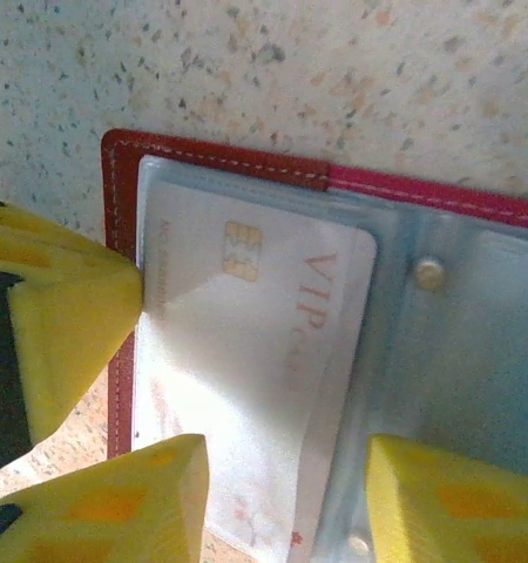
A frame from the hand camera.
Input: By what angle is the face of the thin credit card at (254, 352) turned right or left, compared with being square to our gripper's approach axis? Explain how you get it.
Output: Normal (right, down, forward): x=-0.49, y=0.28, z=-0.82
Fingers: x=0.03, y=-0.43, z=0.90
Result: 27° left
